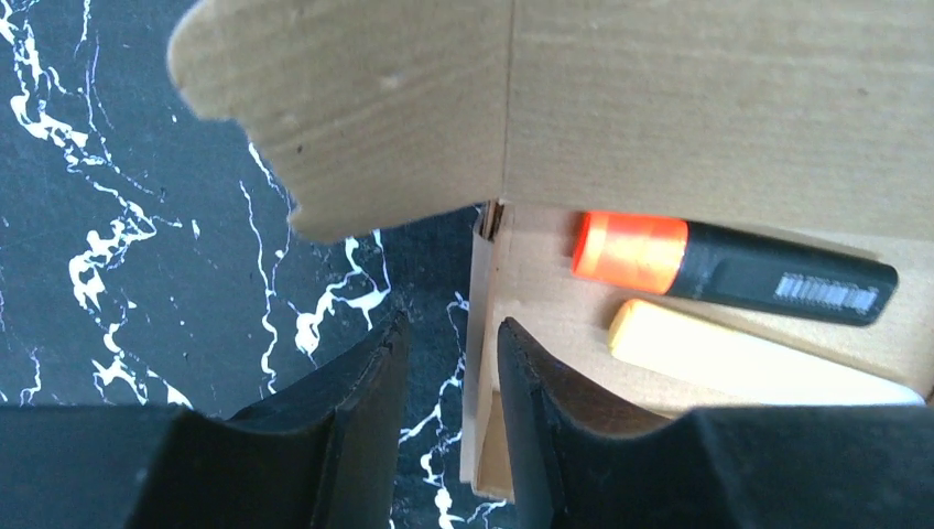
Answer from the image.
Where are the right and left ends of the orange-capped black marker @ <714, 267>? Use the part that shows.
<891, 304> and <578, 238>
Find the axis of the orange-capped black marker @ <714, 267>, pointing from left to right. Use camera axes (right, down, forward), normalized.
x=0.98, y=0.20, z=0.01
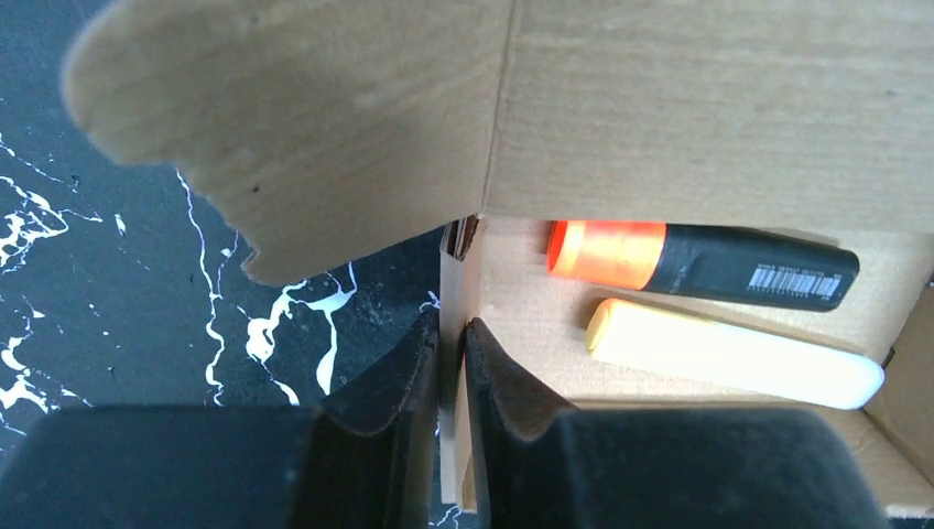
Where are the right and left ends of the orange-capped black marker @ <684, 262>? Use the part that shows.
<856, 283> and <548, 245>
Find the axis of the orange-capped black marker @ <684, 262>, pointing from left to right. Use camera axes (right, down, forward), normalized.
x=0.99, y=0.11, z=0.12
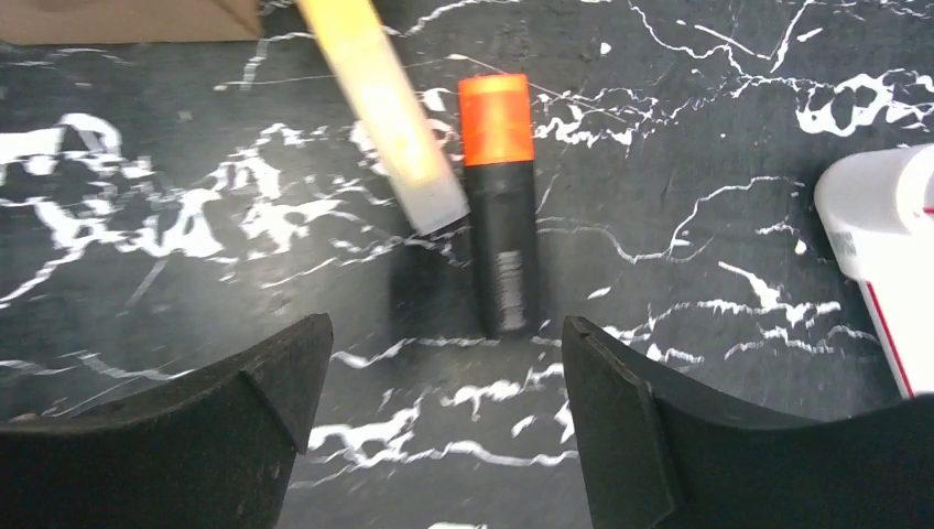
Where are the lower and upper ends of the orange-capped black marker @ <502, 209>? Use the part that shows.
<513, 336> and <491, 75>
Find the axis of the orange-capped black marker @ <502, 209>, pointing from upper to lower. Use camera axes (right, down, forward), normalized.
x=0.10, y=0.97, z=0.21
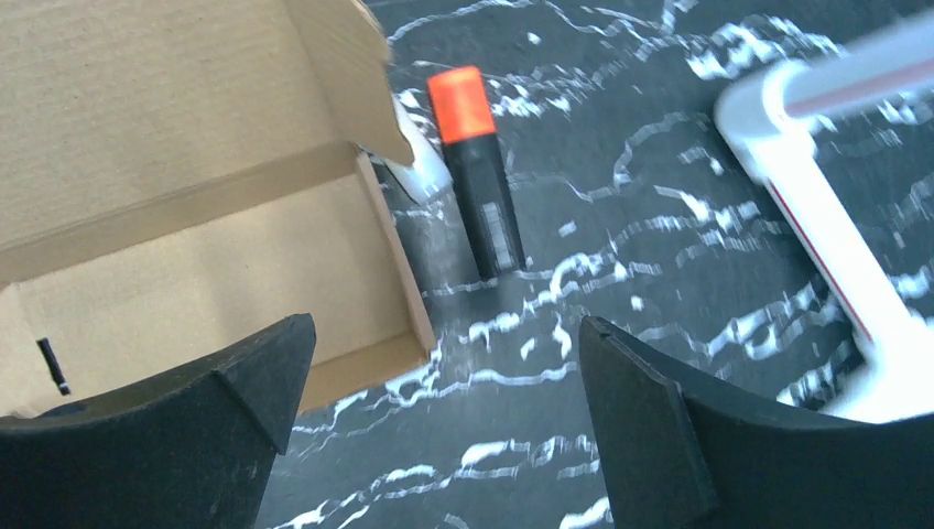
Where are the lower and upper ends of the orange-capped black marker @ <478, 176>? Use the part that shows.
<502, 275> and <451, 70>
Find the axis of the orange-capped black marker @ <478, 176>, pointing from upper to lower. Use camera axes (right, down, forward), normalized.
x=0.25, y=0.95, z=0.17
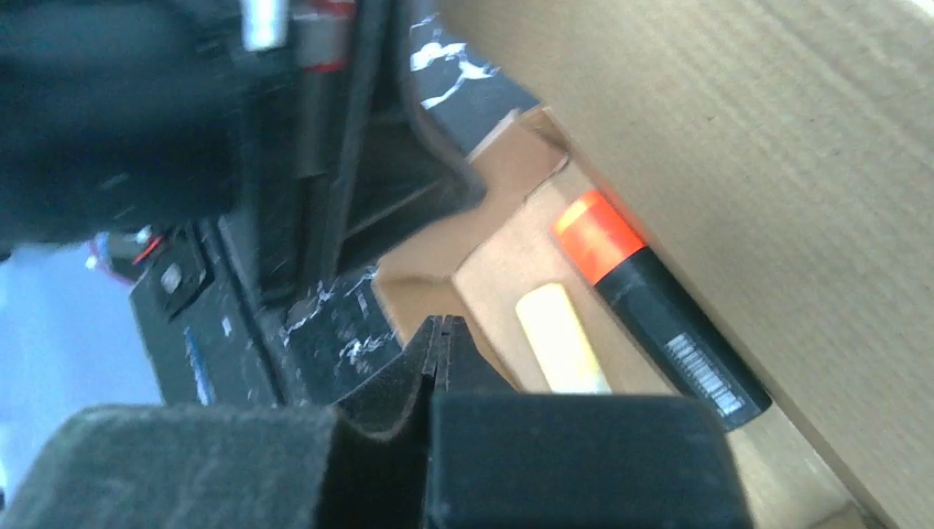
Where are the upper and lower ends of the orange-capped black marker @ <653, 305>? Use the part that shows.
<571, 205> and <748, 421>
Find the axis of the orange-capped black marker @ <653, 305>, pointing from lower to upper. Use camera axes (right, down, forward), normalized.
x=-0.55, y=-0.78, z=0.29
